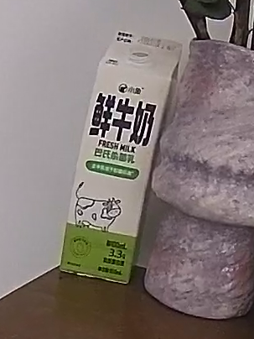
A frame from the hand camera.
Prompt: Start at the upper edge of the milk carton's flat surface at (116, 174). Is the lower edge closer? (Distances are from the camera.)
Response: No

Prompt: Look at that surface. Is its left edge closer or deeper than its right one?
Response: Deeper

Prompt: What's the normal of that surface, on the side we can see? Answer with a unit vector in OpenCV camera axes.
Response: (-0.17, 0.13, -0.98)

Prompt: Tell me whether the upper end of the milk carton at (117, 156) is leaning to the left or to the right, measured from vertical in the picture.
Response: Right

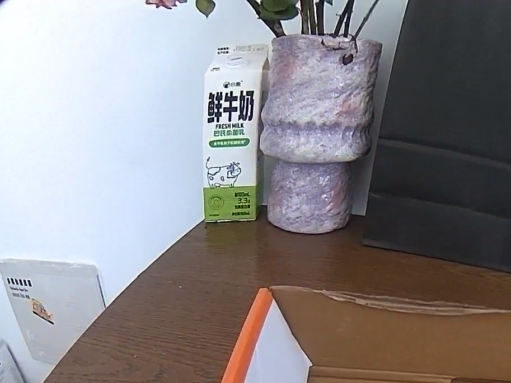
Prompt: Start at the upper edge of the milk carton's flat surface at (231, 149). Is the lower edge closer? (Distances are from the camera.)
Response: No

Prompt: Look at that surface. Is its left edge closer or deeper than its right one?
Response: Deeper

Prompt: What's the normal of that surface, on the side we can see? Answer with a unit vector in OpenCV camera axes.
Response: (-0.16, 0.28, -0.95)

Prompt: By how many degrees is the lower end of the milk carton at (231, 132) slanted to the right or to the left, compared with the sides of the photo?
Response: Left by 2°

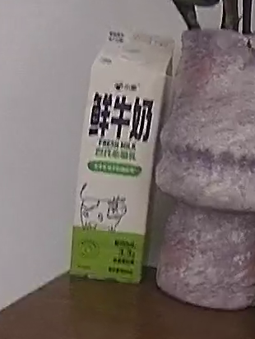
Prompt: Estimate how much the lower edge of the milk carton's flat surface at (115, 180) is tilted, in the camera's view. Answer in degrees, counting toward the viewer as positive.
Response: -8

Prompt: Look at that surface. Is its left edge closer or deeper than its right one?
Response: Deeper

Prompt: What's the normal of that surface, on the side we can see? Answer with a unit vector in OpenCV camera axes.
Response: (-0.17, 0.11, -0.98)

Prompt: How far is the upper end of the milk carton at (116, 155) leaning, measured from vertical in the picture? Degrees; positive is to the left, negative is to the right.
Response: -6

